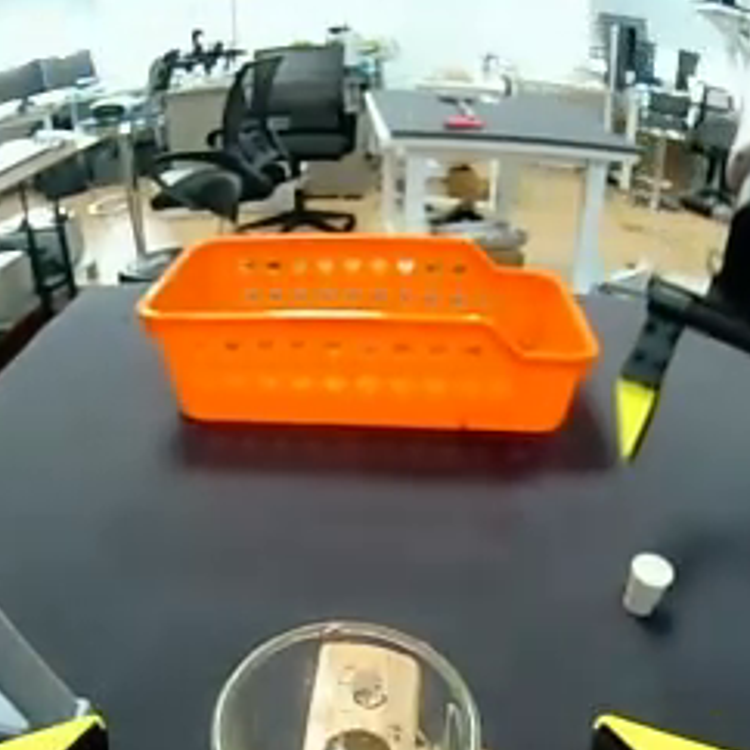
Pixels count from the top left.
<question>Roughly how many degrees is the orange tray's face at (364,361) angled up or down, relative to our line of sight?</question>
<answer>Down by 38°</answer>
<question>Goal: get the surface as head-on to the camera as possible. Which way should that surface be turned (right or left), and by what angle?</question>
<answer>Turn it right by 5°</answer>
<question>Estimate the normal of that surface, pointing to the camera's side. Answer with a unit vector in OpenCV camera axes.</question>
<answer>(-0.06, 0.63, -0.77)</answer>
